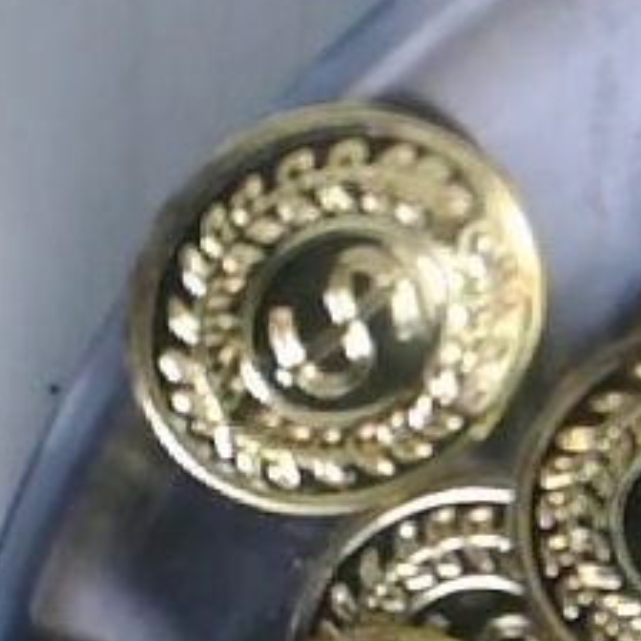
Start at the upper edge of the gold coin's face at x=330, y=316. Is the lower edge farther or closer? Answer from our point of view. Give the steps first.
Normal (right, down, forward): (0.15, 0.30, -0.94)
Result: Farther.
